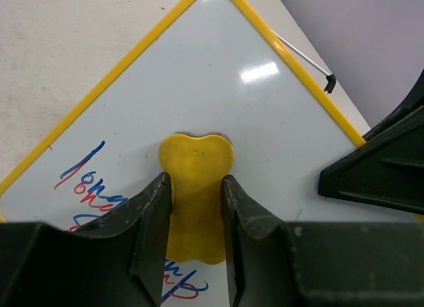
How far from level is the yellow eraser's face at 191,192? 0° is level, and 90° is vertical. 43 degrees
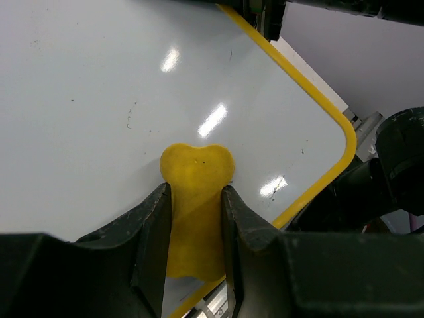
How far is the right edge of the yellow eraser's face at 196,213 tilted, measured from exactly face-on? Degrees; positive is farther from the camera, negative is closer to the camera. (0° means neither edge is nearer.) -6
